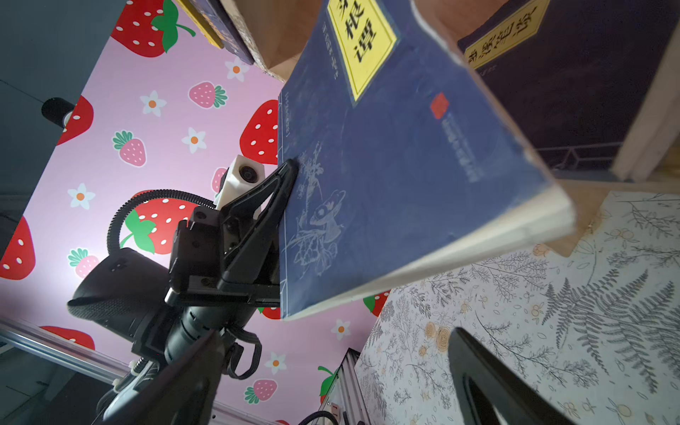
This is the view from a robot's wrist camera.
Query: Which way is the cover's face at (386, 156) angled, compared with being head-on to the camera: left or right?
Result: Left.
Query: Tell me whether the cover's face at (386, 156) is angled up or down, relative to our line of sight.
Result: Up.
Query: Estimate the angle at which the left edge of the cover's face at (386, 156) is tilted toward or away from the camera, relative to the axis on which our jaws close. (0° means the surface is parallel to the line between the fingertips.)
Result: Away from the camera by 55 degrees.
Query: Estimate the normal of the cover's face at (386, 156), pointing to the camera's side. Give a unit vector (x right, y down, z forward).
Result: (-0.80, -0.19, -0.56)
